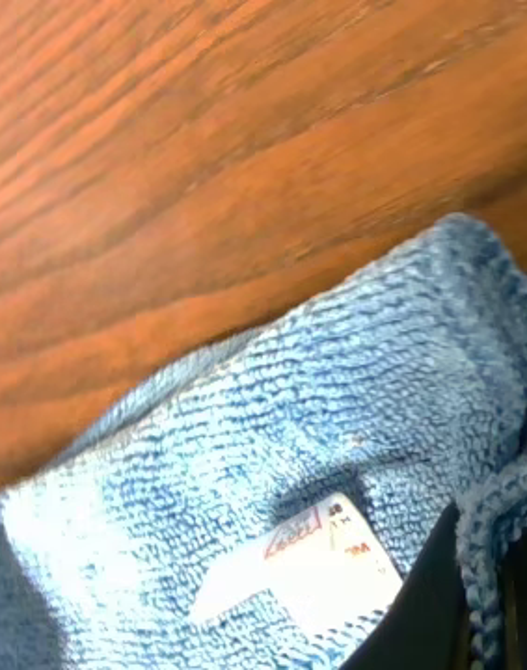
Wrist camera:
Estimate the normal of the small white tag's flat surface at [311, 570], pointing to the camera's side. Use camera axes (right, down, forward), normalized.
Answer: (-0.69, 0.05, -0.73)
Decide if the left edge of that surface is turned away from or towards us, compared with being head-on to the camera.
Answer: away
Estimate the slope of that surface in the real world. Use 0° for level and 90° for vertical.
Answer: 4 degrees
